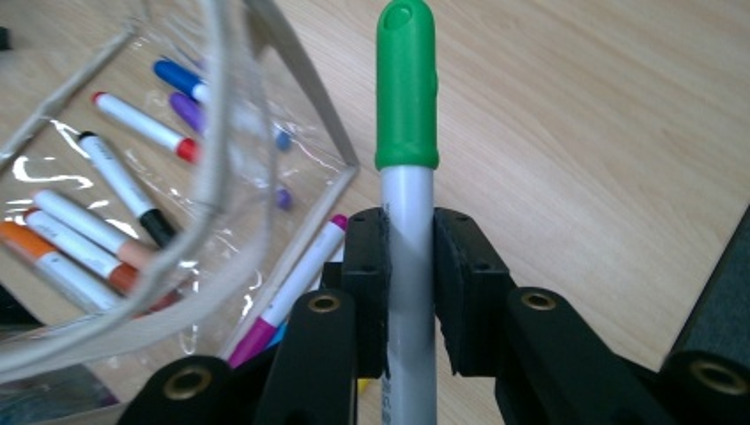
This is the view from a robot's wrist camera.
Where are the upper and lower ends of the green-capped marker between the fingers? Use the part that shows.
<408, 0> and <405, 169>
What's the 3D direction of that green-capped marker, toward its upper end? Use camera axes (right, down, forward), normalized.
x=0.02, y=-1.00, z=0.05
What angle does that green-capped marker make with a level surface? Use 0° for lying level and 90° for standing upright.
13 degrees.
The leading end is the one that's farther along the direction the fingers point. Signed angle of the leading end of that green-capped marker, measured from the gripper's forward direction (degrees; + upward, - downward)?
69
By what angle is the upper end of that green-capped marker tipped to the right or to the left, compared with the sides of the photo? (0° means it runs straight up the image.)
To the right by 1 degree.
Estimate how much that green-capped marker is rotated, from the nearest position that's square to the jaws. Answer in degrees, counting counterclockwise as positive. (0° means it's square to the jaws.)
-1
